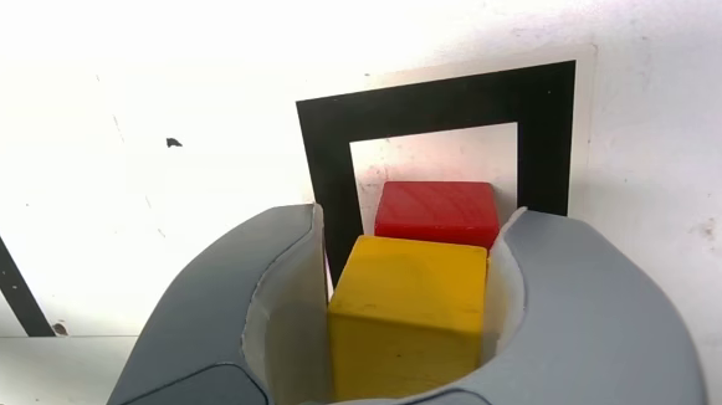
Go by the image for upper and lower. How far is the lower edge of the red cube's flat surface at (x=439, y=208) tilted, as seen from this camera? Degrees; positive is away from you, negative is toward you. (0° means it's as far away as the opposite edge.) -65
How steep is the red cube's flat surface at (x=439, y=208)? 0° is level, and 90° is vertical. 89 degrees
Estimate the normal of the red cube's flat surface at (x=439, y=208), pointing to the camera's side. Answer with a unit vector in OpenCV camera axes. x=-0.04, y=-0.91, z=-0.42
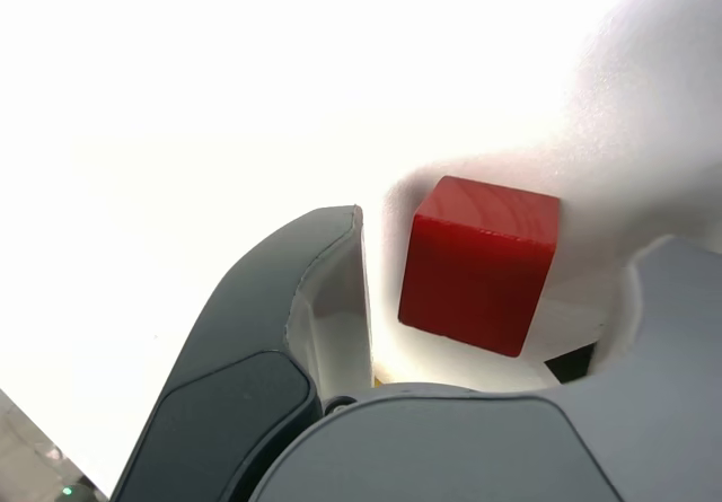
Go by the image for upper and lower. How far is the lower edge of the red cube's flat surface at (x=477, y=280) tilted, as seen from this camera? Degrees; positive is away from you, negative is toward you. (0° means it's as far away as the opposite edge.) 28
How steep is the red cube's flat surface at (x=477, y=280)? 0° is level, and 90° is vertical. 1 degree
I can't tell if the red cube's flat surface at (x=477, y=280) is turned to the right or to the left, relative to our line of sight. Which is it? left
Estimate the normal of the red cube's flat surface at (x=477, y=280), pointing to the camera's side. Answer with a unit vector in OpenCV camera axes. x=-0.37, y=0.41, z=-0.83
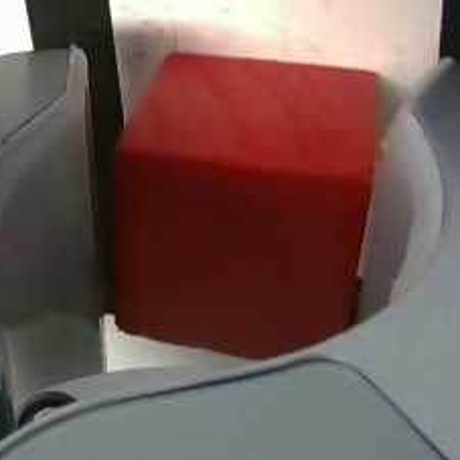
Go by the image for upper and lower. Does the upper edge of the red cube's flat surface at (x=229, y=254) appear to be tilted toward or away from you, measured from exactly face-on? toward
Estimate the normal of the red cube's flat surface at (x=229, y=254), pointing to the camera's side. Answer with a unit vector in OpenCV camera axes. x=-0.17, y=0.41, z=-0.90
